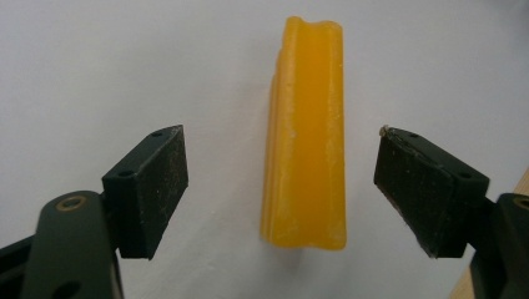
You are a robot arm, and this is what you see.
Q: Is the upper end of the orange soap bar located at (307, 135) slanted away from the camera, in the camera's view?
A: Yes
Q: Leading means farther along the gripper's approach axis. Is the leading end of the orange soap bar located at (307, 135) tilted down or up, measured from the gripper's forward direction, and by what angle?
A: 55 degrees up
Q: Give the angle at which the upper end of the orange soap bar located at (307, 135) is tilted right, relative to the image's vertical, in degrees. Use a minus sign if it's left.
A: 0
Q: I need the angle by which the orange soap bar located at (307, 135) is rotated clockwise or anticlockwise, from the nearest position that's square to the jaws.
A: 4 degrees clockwise
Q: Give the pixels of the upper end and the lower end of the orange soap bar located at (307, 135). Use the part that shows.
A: (308, 17) and (307, 248)
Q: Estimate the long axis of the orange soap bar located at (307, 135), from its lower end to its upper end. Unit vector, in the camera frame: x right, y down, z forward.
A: [0.05, -0.95, 0.29]
